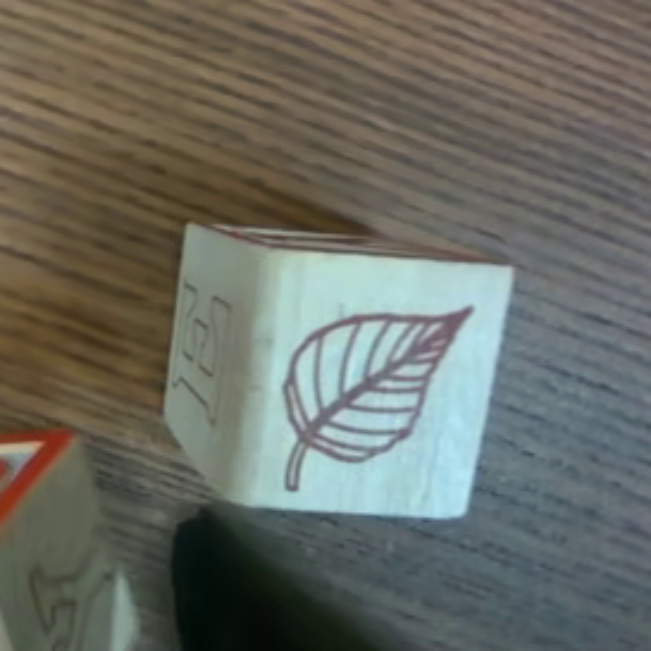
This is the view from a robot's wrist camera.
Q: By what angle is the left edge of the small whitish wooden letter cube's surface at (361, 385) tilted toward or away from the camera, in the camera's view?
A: Toward the camera by 25°
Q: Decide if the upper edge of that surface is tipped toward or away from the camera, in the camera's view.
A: Toward the camera
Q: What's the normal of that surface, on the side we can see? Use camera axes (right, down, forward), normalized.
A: [0.38, 0.18, -0.91]
